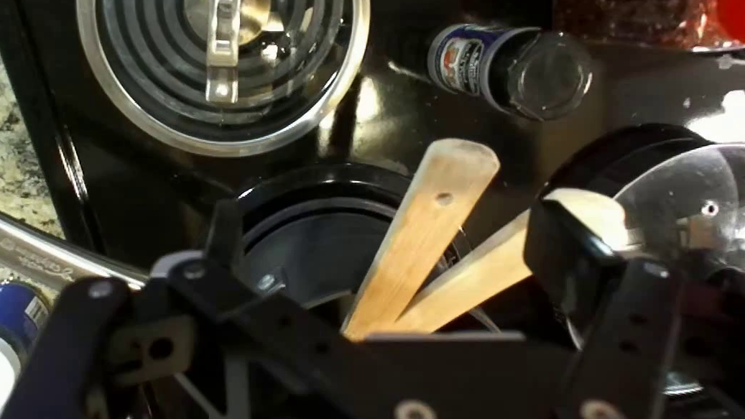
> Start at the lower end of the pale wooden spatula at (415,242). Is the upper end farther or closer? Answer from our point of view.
Closer.
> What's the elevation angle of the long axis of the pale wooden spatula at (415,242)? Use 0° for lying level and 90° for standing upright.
25 degrees.
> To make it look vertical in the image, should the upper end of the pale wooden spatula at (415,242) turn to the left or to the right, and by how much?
Turn it left by 30 degrees.
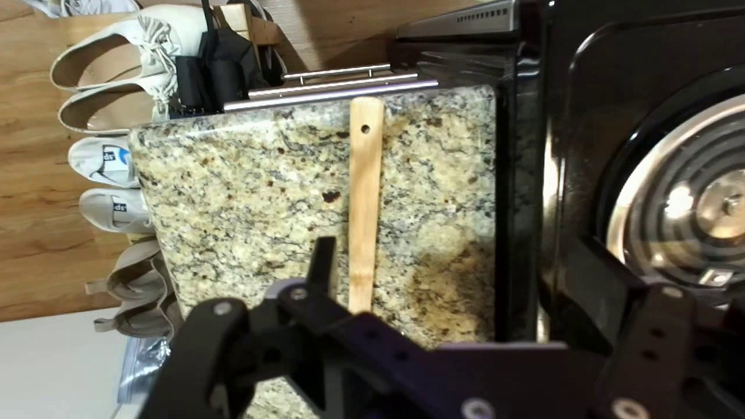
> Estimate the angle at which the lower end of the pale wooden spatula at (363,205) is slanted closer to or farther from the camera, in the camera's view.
Farther by 24 degrees.
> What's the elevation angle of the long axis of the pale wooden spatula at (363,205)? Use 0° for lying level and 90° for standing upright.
1 degree.
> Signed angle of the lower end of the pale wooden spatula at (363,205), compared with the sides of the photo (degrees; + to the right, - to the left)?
-2
